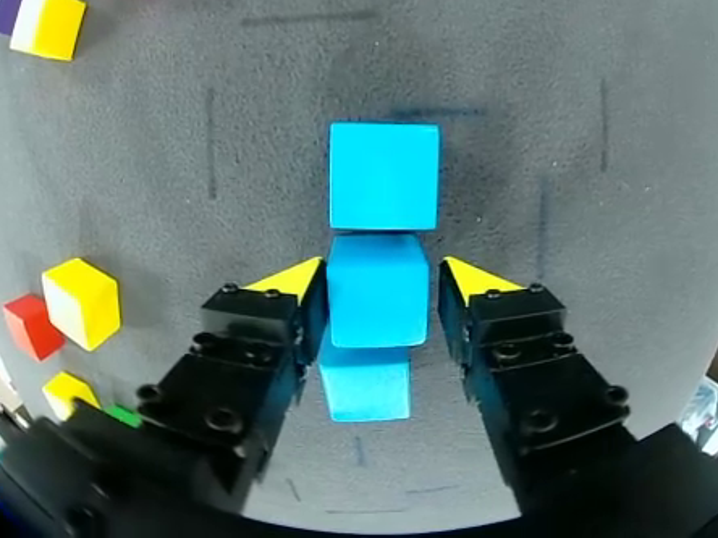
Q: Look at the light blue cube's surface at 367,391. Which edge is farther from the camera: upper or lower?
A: lower
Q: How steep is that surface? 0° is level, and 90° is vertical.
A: 1 degree
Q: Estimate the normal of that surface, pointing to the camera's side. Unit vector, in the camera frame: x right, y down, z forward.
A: (-0.02, 0.36, -0.93)
